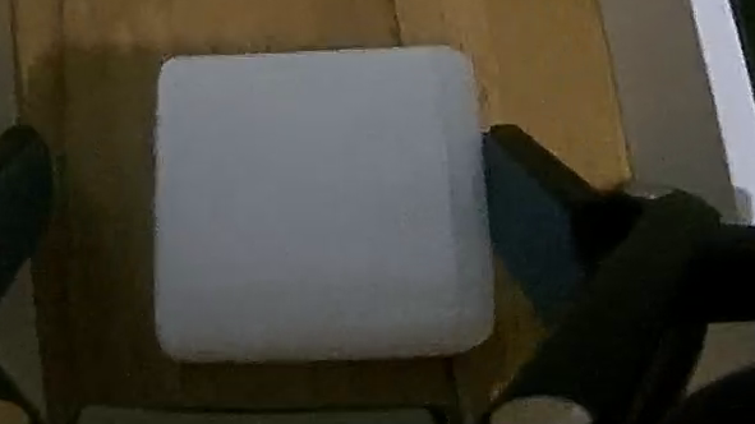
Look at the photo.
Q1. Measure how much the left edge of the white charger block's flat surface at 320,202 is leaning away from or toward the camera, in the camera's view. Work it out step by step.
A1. Normal (right, down, forward): (0.08, -0.18, -0.98)
Result: 2 degrees toward.

